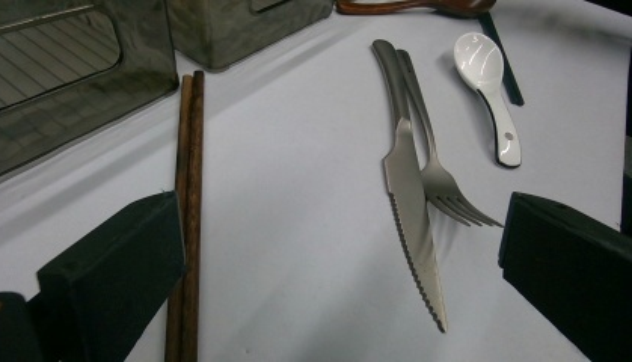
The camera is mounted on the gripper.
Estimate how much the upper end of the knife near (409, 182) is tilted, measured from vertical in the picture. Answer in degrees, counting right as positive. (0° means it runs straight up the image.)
-8
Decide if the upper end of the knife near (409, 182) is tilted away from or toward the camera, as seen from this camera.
away
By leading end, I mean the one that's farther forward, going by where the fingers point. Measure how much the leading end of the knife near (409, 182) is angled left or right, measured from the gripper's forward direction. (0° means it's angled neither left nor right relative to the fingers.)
5 degrees right
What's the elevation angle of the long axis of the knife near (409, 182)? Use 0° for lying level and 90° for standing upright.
1 degree
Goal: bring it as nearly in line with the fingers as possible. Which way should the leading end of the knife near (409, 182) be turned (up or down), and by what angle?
turn it 34 degrees down
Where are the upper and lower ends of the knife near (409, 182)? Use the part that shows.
(387, 37) and (430, 333)
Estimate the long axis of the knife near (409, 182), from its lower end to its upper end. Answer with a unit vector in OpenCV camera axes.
x=0.06, y=-0.79, z=0.62
